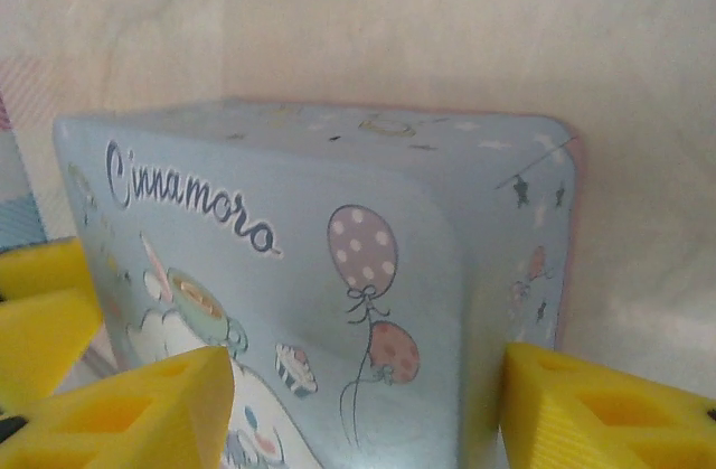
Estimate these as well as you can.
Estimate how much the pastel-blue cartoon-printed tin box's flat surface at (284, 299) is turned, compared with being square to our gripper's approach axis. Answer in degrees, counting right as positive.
-39
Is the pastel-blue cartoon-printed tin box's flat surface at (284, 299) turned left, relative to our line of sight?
yes
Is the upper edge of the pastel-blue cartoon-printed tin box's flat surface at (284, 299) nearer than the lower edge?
yes
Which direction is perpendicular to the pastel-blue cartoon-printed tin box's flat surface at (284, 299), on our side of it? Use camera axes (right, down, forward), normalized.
(-0.63, 0.33, -0.70)
